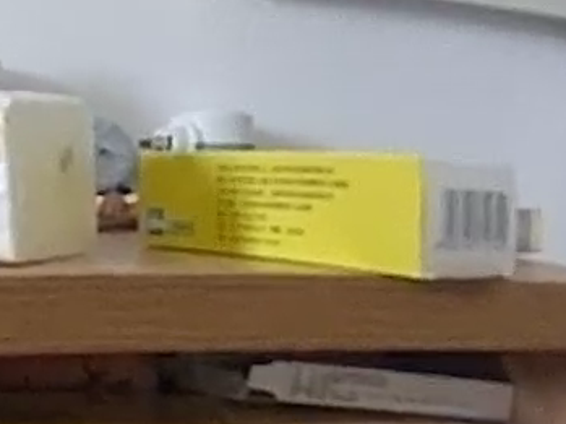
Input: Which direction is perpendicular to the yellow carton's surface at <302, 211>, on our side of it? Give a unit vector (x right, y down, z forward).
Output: x=-0.75, y=-0.01, z=-0.67
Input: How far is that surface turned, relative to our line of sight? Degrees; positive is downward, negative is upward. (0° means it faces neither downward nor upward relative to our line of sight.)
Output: -1
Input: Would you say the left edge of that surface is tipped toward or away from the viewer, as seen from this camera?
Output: Away
